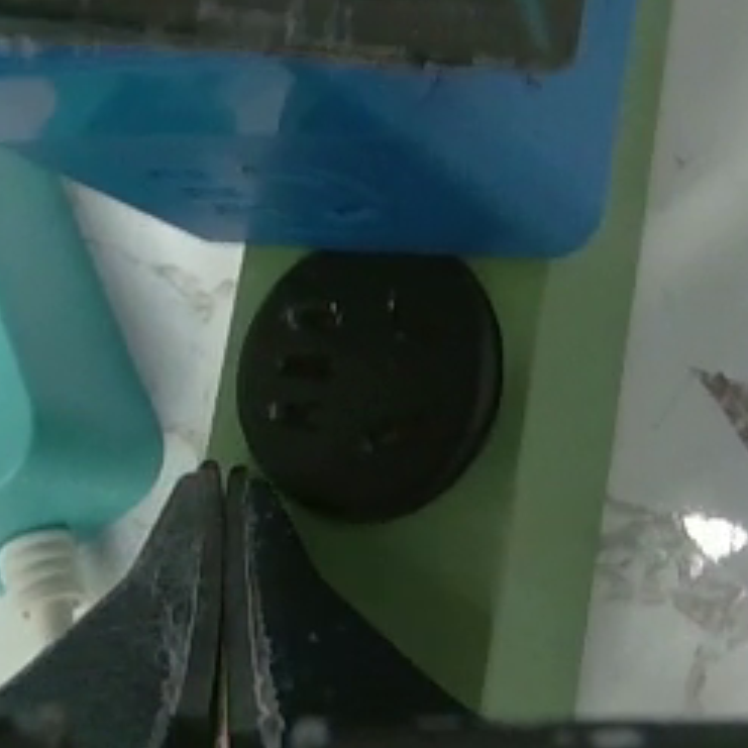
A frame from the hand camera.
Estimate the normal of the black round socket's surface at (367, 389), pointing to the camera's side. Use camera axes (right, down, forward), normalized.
x=-0.44, y=-0.19, z=-0.88
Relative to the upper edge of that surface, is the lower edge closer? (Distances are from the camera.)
Yes.
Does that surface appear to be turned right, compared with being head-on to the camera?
No.
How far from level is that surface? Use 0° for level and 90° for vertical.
2°.
